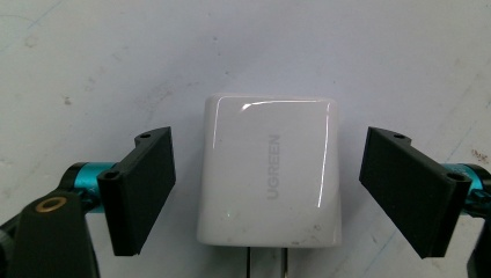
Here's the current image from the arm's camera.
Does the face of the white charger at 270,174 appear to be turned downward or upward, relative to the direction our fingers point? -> upward
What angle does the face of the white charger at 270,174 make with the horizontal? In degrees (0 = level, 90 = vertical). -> 1 degree
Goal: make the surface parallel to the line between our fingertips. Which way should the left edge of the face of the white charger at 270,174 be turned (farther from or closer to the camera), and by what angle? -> turn it farther from the camera by 1 degree
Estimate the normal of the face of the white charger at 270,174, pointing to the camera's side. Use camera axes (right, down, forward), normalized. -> x=0.02, y=-0.17, z=-0.98
